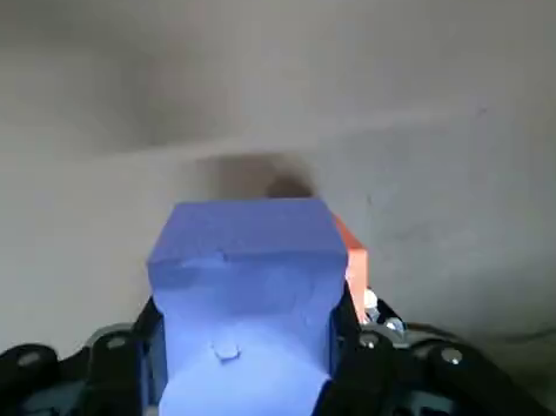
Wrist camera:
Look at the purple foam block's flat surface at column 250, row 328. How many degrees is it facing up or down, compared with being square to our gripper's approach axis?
0 degrees
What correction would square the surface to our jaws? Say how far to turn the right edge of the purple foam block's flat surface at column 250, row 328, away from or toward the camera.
turn it toward the camera by 4 degrees
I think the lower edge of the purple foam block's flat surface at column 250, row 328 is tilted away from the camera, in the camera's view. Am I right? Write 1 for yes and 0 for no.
1
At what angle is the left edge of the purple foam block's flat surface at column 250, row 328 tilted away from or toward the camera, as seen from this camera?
toward by 1 degree
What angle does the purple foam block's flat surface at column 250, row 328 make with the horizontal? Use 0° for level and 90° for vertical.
6 degrees
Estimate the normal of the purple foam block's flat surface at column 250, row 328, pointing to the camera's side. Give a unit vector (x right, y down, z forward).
[0.06, 0.27, -0.96]
